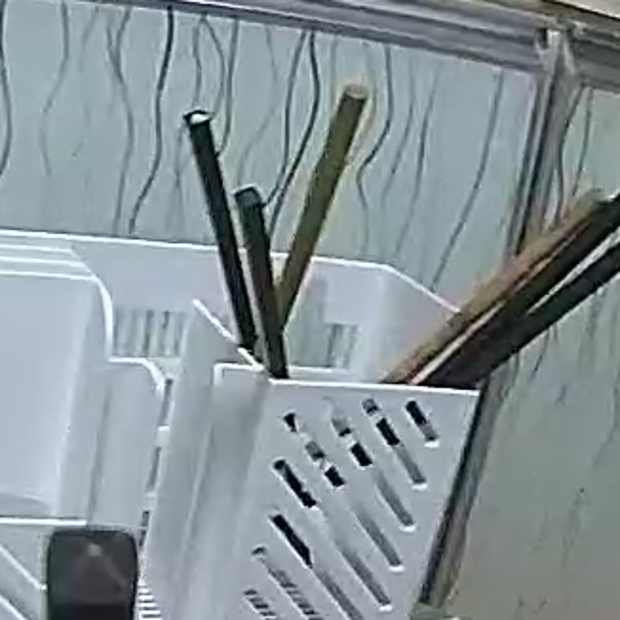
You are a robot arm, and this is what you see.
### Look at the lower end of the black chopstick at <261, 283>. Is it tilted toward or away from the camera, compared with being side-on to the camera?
away from the camera

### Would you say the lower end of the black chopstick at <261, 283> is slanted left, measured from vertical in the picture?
no

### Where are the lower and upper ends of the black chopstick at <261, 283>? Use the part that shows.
<277, 381> and <244, 186>

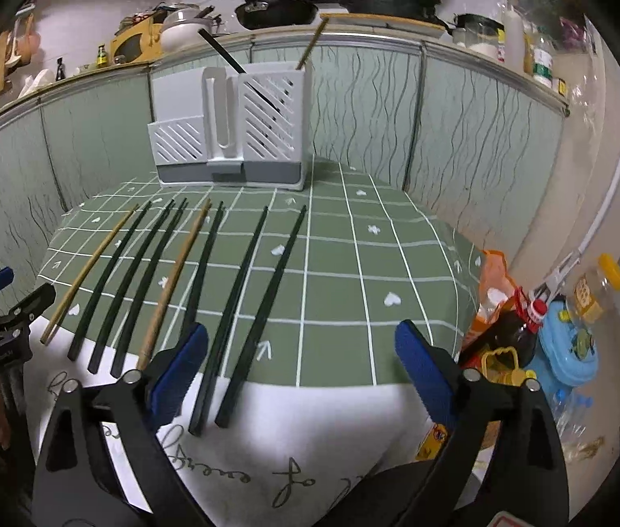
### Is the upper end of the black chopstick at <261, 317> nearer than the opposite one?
no

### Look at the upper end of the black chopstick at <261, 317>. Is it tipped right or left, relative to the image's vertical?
right

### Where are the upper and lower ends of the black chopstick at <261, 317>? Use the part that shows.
<305, 206> and <220, 427>

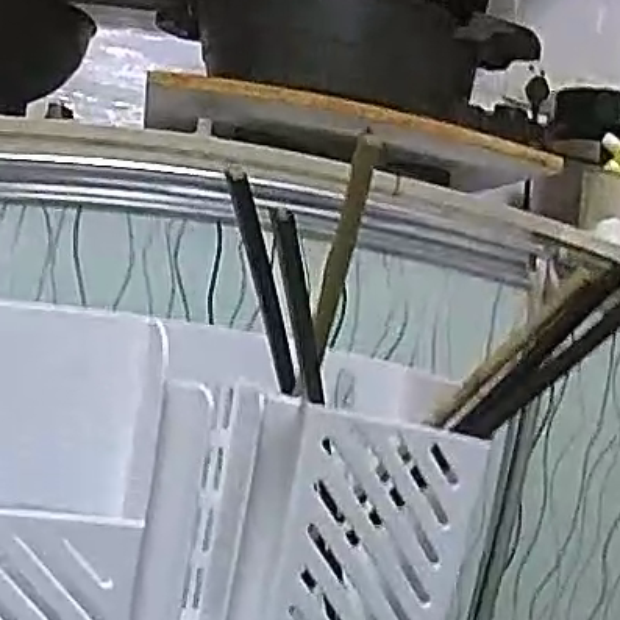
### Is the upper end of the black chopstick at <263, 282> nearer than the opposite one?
yes

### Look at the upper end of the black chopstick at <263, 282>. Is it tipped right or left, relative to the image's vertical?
left

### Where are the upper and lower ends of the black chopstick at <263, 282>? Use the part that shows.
<233, 171> and <290, 394>

